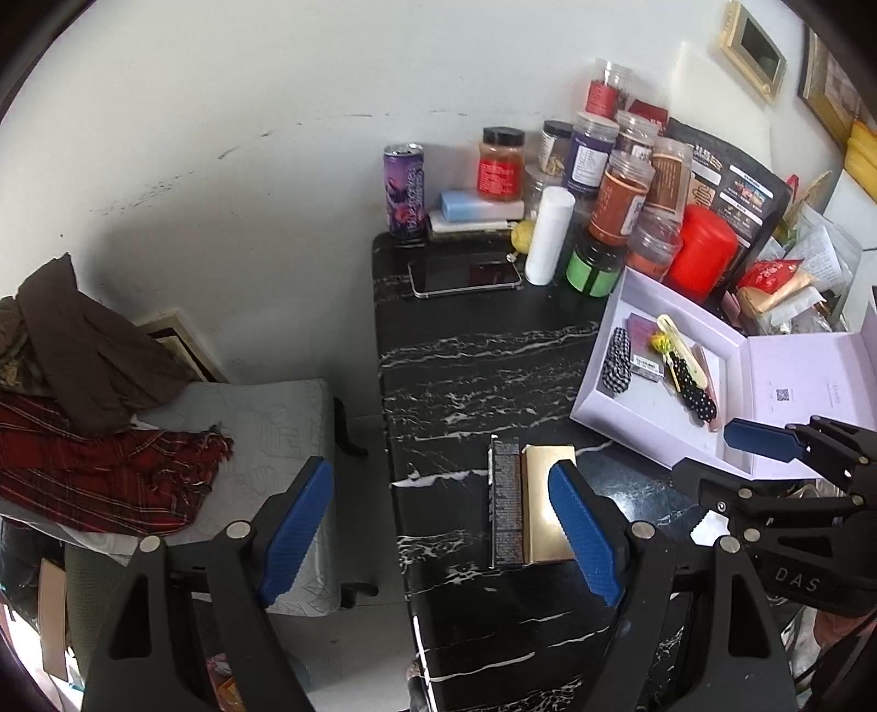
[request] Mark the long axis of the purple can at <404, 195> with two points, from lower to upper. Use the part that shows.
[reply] <408, 246> and <402, 144>
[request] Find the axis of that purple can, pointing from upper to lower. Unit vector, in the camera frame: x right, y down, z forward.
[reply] (-0.01, 0.60, 0.80)
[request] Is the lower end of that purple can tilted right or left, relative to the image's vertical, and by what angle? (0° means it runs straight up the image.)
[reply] 3° right.
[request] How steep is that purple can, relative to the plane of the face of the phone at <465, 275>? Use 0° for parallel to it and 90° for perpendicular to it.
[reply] 89°.
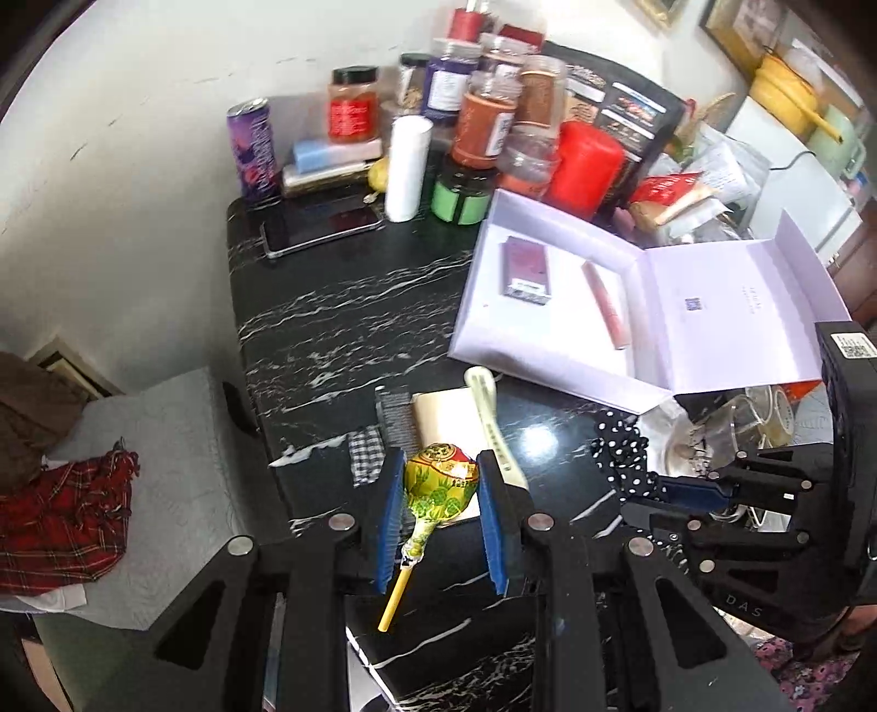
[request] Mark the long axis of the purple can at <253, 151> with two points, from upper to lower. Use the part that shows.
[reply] <245, 101> and <263, 201>
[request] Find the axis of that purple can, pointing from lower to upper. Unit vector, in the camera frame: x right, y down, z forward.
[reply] (0.14, -0.50, -0.85)
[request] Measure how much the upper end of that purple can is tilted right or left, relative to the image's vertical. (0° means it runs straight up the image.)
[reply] 10° left.
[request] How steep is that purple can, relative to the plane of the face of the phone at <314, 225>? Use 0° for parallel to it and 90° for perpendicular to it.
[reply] 90°.
